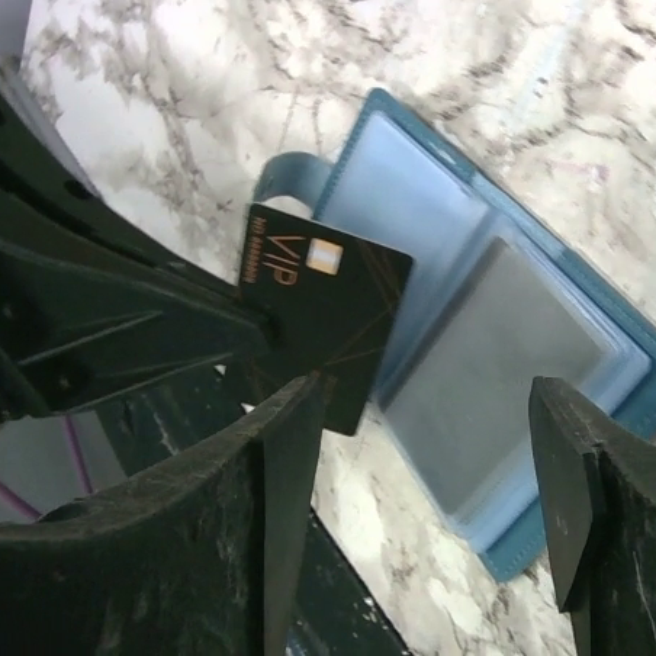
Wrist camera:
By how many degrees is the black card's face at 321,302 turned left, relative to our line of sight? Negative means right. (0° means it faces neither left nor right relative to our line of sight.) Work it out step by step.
Normal (right, down, forward): (-0.24, 0.56, -0.79)
Result: 17

